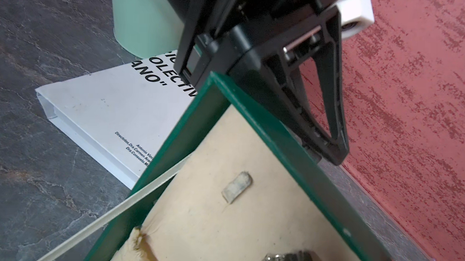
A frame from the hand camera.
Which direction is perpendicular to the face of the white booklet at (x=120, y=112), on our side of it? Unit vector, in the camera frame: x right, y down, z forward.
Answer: x=0.28, y=-0.62, z=-0.74
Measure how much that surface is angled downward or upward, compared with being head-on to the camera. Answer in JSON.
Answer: {"direction": "up", "degrees": 41}
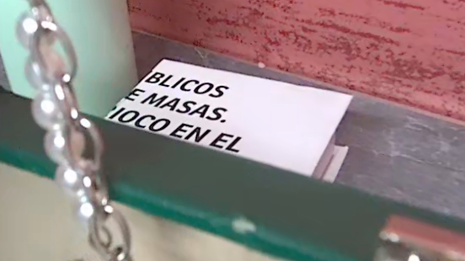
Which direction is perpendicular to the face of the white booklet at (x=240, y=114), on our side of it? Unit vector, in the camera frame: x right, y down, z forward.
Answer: x=-0.07, y=-0.81, z=-0.59
